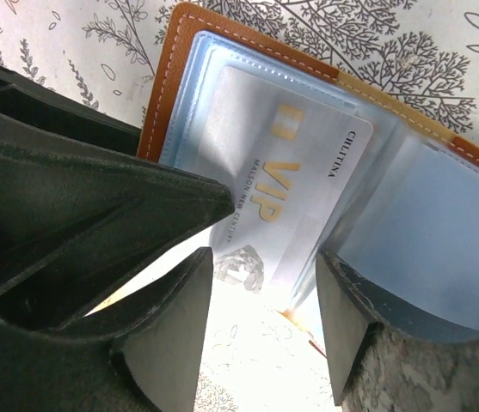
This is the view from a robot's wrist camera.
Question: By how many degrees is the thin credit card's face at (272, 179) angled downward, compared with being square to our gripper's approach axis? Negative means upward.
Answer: -22

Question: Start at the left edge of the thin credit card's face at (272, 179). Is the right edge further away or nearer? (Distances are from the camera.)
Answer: Nearer.

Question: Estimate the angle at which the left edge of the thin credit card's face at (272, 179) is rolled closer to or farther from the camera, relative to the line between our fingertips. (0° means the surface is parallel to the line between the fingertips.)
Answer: Farther from the camera by 13 degrees.

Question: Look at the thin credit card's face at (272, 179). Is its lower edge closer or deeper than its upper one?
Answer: Deeper.

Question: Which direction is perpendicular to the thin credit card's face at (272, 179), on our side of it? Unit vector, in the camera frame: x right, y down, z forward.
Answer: [-0.29, 0.45, -0.85]

